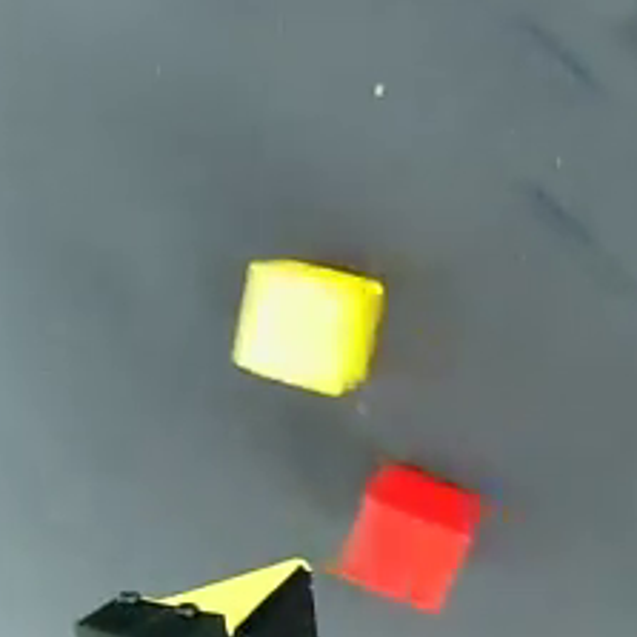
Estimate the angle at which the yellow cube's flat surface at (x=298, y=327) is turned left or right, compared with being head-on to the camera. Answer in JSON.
{"direction": "left", "degrees": 21}
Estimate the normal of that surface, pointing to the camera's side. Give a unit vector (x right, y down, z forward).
(-0.33, 0.10, -0.94)
